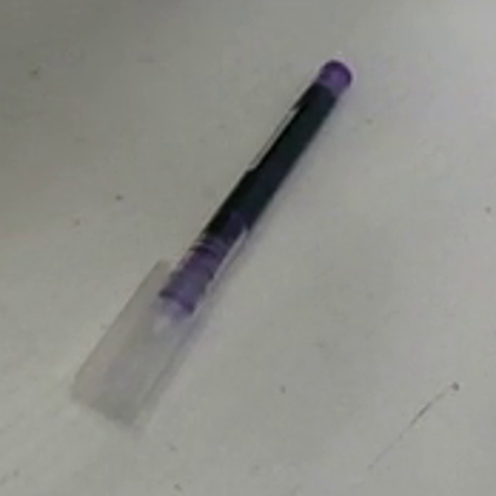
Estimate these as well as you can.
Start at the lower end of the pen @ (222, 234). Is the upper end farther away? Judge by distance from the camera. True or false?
true

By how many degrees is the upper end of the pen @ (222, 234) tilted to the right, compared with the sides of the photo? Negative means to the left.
36

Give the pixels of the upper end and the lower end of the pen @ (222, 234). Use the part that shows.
(344, 65) and (99, 408)

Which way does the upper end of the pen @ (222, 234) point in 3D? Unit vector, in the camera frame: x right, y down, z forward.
[0.44, -0.66, 0.61]

